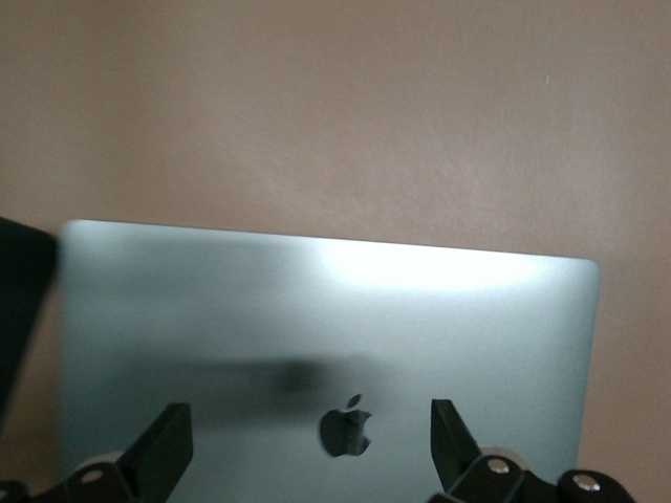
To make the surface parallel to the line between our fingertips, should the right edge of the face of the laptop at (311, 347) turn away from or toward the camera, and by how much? turn it toward the camera by 8 deg
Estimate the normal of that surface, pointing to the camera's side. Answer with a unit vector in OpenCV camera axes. [0.13, 0.06, -0.99]
